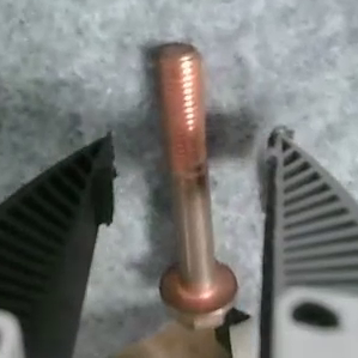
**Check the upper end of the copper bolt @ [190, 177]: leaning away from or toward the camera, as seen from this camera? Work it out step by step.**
Ends: upper [176, 43]; lower [204, 327]
Axis, lower to upper (right, down, forward): x=-0.08, y=-0.82, z=-0.57
Result: Toward.

